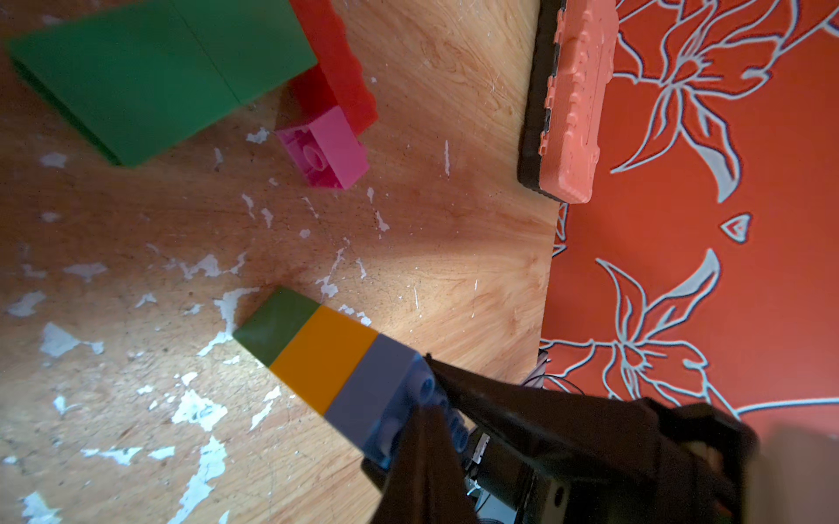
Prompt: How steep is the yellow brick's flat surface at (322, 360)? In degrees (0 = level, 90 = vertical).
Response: 88°

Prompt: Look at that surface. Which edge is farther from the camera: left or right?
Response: The left edge

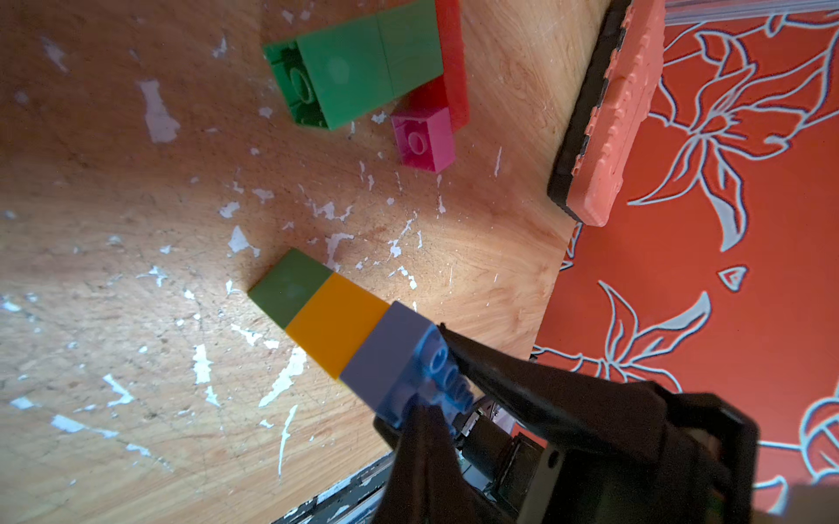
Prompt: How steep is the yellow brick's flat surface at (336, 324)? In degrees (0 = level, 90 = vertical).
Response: 86°

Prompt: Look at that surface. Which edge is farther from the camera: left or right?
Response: The left edge

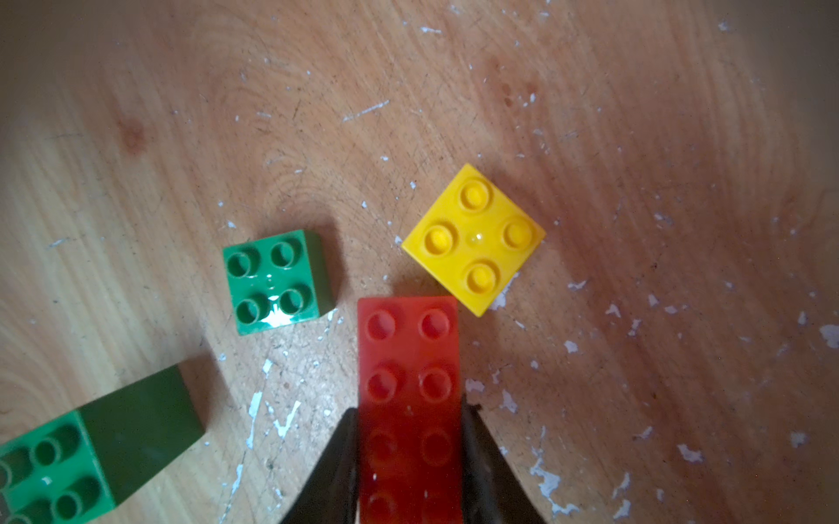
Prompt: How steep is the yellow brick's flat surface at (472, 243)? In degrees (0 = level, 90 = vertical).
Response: 4°

